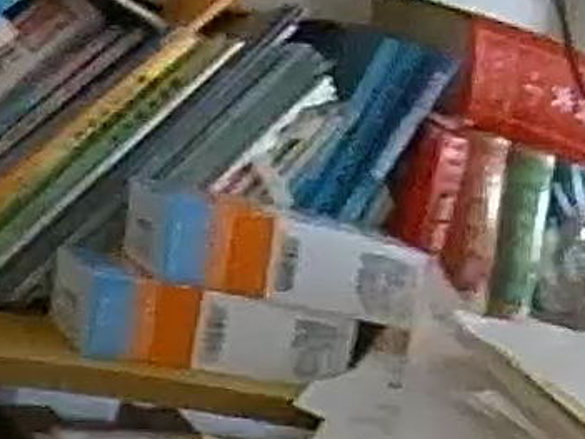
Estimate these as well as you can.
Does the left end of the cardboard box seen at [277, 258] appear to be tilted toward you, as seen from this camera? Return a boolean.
True
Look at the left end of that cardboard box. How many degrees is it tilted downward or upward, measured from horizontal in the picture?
Upward by 13°.
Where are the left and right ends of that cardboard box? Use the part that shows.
[126, 226] and [425, 297]
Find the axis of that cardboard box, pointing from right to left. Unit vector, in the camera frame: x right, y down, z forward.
[-0.89, -0.16, -0.43]
